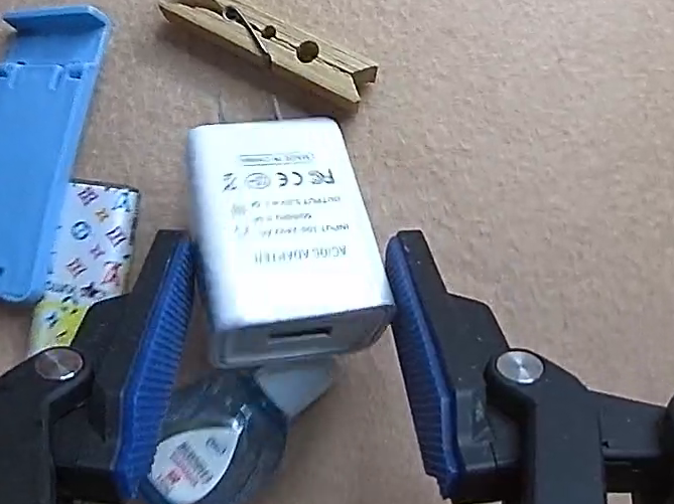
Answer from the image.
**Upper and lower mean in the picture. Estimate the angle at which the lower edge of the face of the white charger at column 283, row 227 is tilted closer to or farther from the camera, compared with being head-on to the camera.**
28 deg closer.

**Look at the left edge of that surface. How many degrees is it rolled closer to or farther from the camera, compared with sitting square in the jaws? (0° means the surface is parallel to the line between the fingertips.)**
5 deg closer.

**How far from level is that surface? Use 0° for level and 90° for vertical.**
21 deg.

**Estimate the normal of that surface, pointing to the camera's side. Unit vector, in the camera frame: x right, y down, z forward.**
(0.17, -0.43, -0.89)

